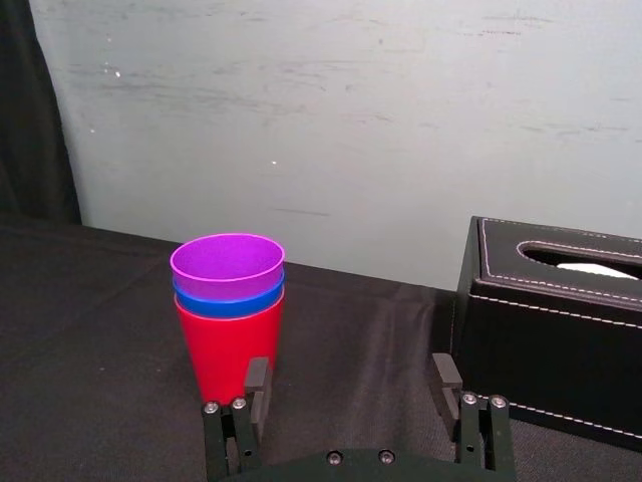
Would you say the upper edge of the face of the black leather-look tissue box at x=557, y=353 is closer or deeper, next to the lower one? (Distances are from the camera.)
closer
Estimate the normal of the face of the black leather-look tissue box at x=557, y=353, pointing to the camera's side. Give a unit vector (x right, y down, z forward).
[-0.31, 0.36, -0.88]
